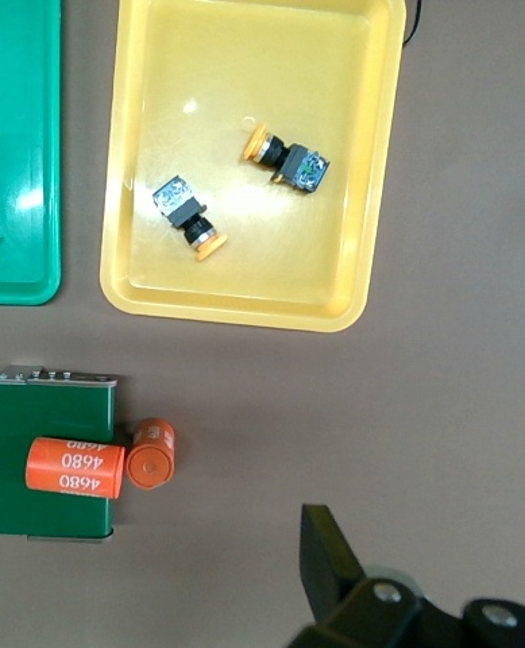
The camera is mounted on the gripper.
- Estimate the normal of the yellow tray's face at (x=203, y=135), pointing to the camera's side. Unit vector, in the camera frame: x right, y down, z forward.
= x=0.15, y=0.13, z=-0.98
